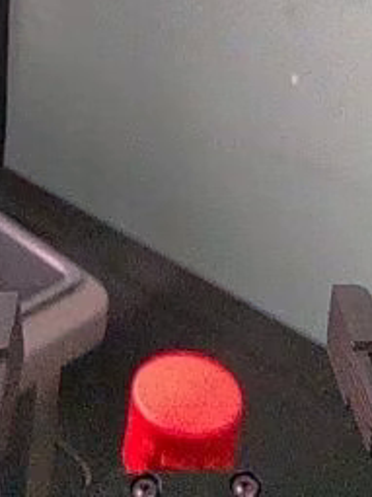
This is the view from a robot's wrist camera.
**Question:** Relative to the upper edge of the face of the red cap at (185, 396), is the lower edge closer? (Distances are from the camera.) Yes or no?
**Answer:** Yes

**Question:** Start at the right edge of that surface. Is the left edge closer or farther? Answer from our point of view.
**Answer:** Closer

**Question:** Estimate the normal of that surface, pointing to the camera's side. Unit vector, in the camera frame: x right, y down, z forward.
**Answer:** x=0.15, y=-0.78, z=-0.61

